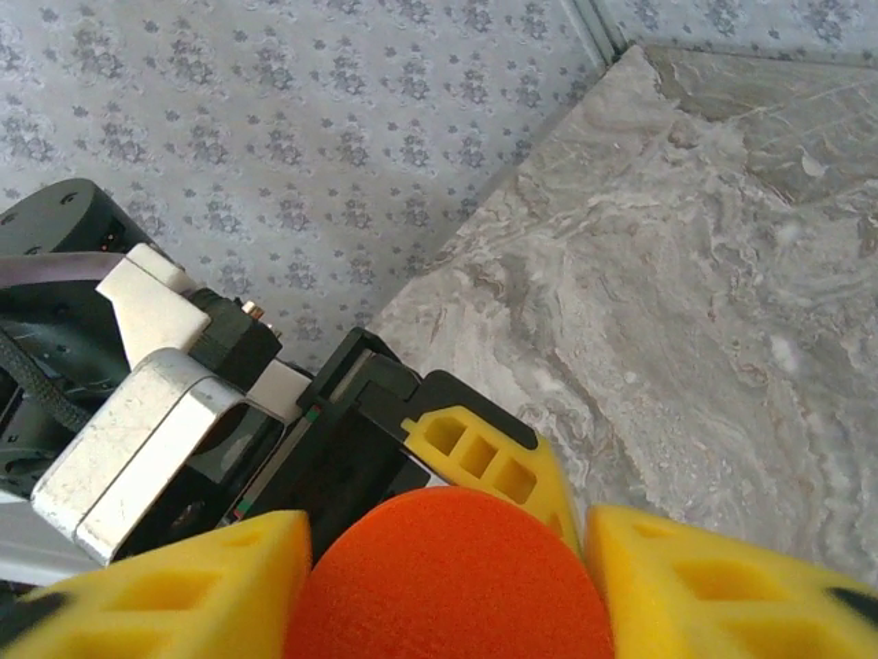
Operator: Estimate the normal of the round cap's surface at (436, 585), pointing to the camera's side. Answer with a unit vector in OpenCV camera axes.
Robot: [-0.04, -0.48, -0.88]
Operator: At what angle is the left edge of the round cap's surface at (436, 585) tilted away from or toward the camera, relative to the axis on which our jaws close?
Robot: Away by 1°.
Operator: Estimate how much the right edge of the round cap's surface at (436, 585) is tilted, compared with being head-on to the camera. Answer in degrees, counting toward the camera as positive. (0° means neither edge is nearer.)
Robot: 3
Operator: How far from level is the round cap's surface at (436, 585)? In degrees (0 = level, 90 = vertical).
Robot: 36°.
